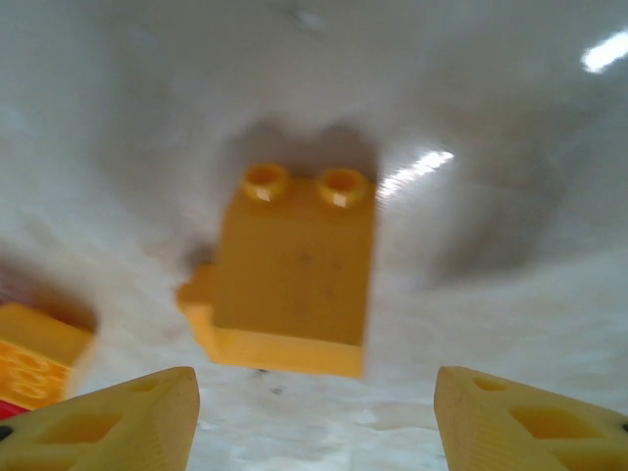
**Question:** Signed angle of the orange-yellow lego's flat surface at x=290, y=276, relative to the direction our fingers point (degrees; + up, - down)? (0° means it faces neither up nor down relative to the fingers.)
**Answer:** 32

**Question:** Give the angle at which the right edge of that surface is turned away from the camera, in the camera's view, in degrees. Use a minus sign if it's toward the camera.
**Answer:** -12

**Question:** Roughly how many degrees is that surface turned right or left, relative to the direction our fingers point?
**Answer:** 10 degrees left.

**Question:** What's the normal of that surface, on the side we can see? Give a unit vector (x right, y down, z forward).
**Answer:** [-0.15, -0.12, -0.98]

